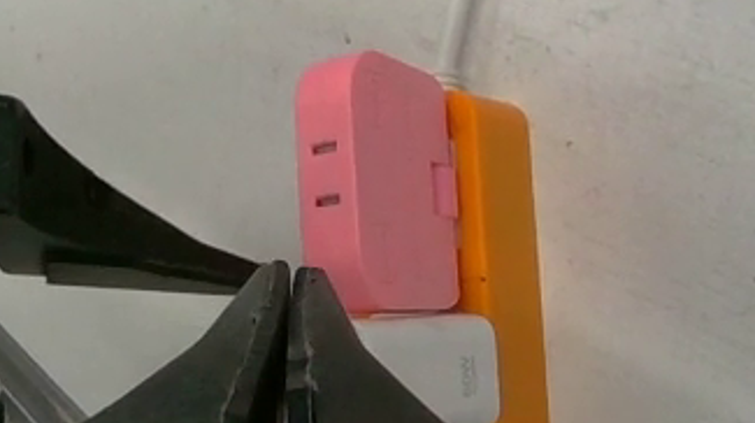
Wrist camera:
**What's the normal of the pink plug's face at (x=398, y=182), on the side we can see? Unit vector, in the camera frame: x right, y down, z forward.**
x=0.81, y=-0.11, z=-0.58

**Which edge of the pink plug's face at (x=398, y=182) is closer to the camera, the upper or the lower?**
lower

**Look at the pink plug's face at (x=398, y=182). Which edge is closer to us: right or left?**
left

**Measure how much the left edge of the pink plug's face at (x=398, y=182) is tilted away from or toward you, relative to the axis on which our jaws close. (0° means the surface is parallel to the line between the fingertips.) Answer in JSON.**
{"direction": "toward", "degrees": 51}

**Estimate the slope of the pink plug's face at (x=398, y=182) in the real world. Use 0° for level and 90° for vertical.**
89 degrees

